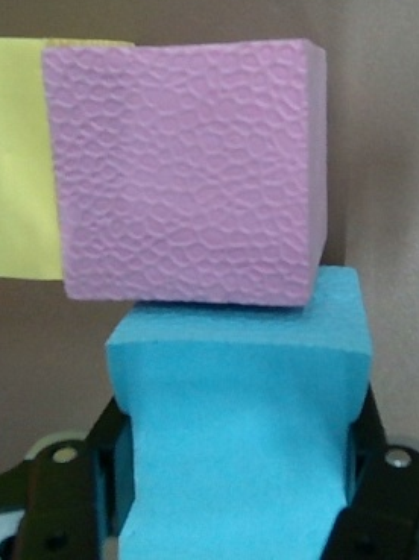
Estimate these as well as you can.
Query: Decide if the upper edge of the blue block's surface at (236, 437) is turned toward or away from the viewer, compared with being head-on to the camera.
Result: Toward.
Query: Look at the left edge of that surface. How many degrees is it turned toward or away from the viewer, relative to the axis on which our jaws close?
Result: 2 degrees away.
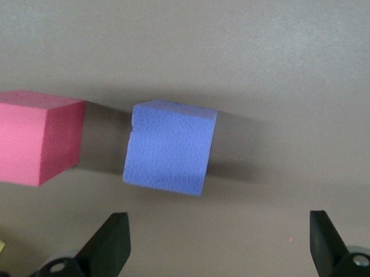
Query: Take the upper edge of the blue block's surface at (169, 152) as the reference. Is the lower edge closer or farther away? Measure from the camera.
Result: Farther away.
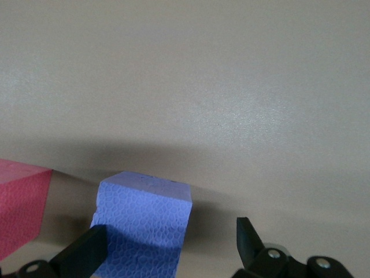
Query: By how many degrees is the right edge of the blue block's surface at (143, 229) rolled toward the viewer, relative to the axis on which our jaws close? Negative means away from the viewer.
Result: 2
